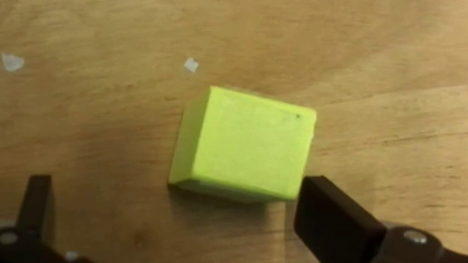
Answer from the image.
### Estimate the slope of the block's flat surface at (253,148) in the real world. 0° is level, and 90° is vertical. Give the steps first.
Normal (right, down, forward): x=0.34, y=-0.02, z=-0.94
Up: x=0.34, y=0.00, z=-0.94
Result: 1 deg.

